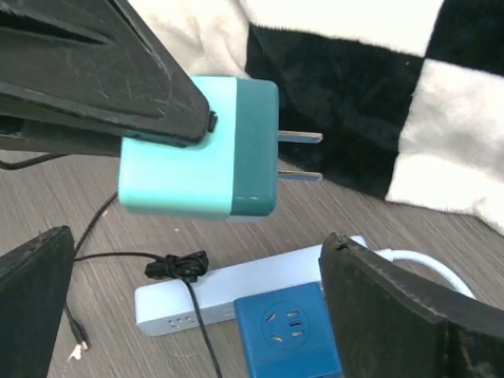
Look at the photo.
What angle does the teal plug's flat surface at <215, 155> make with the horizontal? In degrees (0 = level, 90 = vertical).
19 degrees.

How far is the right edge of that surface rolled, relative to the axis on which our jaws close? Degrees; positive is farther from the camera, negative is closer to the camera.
2

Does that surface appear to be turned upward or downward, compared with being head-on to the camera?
Up.

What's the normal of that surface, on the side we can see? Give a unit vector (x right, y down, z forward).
(0.15, -0.20, -0.97)

